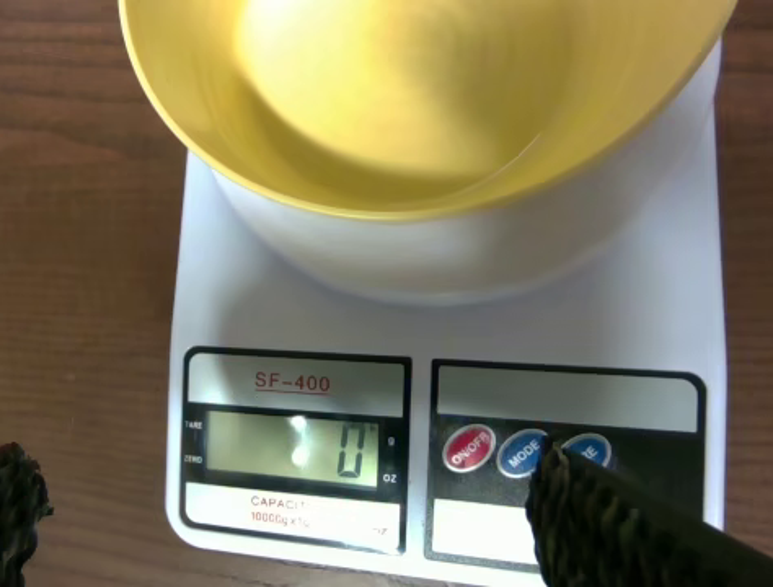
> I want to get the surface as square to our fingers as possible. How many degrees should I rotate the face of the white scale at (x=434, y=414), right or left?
turn it 13 degrees right
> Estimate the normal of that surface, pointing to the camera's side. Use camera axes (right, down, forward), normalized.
[-0.02, -0.04, -1.00]
